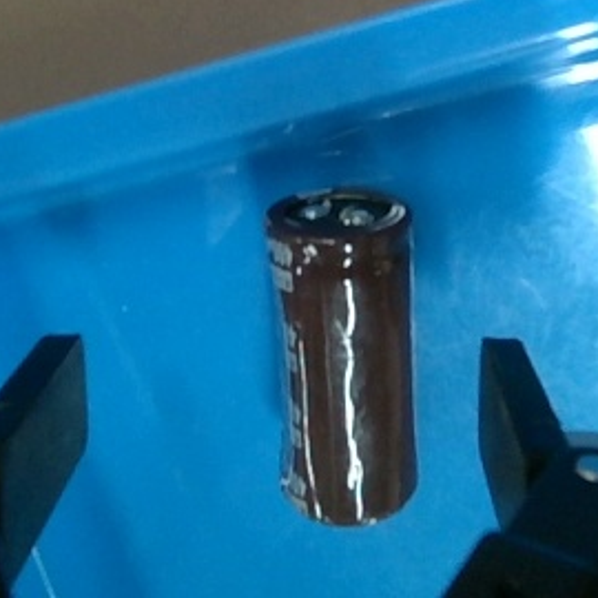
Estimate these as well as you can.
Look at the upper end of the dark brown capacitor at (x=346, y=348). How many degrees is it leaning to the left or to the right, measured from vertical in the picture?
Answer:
5° left.
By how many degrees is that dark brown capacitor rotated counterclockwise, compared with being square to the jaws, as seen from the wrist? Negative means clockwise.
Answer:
3
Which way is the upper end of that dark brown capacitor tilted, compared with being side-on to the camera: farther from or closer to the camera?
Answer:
Closer.
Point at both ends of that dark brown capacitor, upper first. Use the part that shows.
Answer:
(x=333, y=189) and (x=360, y=523)
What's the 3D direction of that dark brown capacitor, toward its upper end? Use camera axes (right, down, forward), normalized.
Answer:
(-0.09, -0.89, -0.45)
